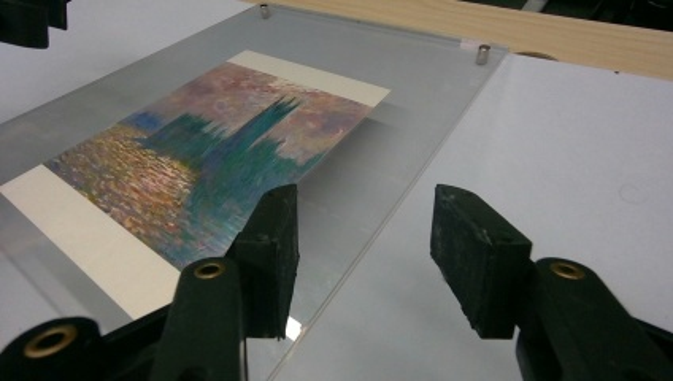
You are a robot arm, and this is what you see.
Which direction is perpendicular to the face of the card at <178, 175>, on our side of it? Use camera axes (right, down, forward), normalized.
[-0.06, -0.69, -0.72]
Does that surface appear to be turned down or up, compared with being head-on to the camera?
up
